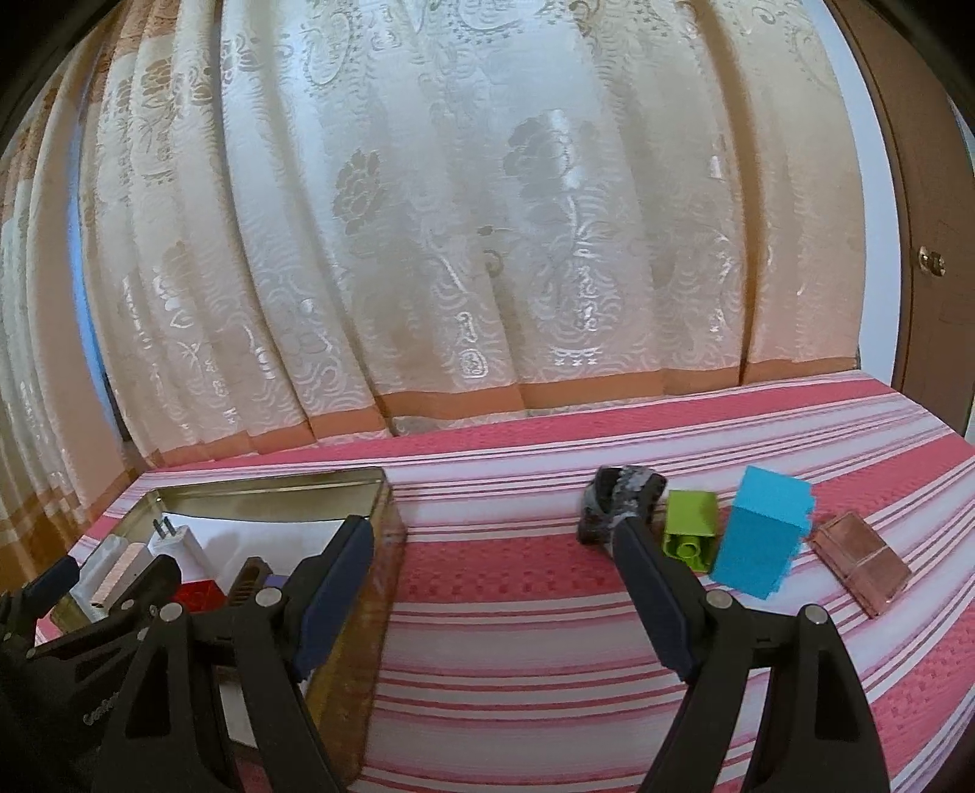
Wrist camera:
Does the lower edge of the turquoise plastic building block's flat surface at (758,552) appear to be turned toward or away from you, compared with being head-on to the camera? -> away
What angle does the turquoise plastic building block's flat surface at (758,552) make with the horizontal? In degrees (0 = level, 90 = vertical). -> 84 degrees
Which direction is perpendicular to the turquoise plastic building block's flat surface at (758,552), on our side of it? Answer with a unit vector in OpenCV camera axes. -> [-0.67, 0.46, -0.58]
